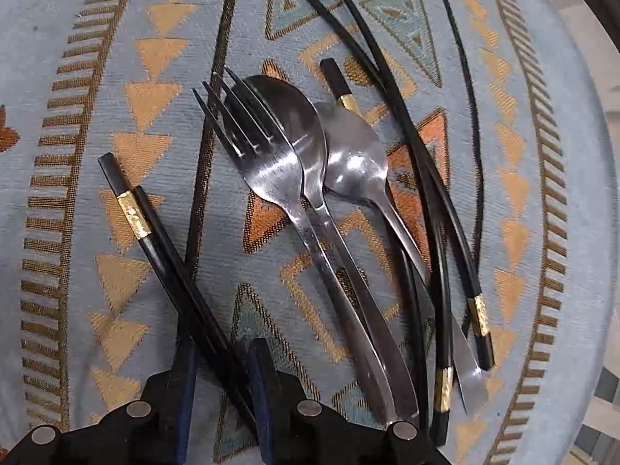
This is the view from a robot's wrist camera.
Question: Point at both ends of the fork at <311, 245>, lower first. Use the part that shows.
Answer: <393, 423> and <206, 80>

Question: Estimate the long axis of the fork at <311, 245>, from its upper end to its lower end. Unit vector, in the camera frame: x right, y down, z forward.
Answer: x=0.49, y=0.87, z=0.07

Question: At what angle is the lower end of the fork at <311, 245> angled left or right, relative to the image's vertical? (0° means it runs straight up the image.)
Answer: 28° right

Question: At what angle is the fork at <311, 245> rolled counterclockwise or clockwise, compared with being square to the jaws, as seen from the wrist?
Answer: 31° counterclockwise

